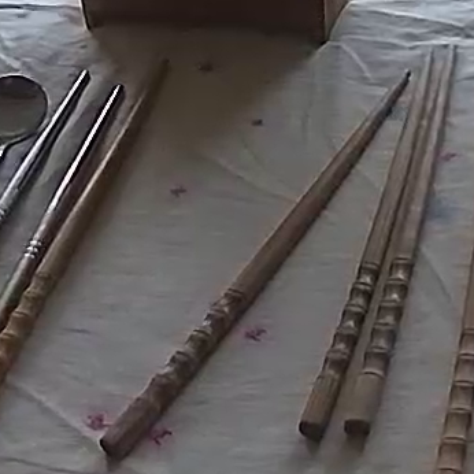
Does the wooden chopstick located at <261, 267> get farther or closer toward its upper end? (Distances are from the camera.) farther
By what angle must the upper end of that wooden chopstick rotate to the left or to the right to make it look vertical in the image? turn it 38° to the left
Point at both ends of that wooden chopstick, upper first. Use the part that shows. <409, 69> and <105, 455>
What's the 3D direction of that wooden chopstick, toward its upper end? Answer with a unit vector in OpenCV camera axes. [0.48, -0.57, 0.67]
